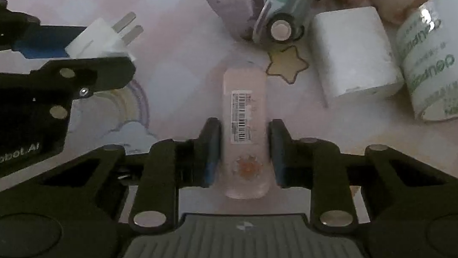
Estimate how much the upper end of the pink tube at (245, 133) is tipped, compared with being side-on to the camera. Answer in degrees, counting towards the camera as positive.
-17

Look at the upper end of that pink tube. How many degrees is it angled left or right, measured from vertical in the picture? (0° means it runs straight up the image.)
2° left

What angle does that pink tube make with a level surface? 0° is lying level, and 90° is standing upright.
2°

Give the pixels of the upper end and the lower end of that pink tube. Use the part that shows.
(243, 66) and (247, 199)

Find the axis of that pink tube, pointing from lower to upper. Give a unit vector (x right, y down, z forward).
[-0.01, -0.95, 0.30]

